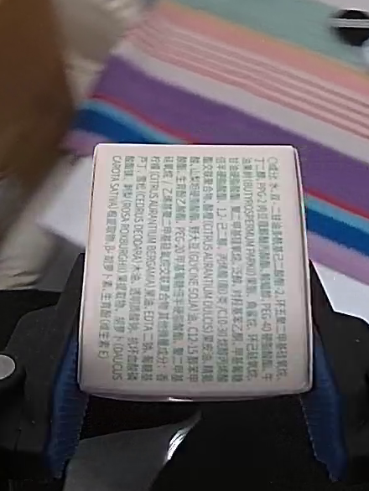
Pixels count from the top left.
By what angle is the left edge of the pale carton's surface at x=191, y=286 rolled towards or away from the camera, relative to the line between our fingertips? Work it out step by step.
Normal (right, down, forward): (-0.04, -0.32, -0.95)
Line between the fingertips: (1.00, 0.00, 0.00)
Result: 2° away

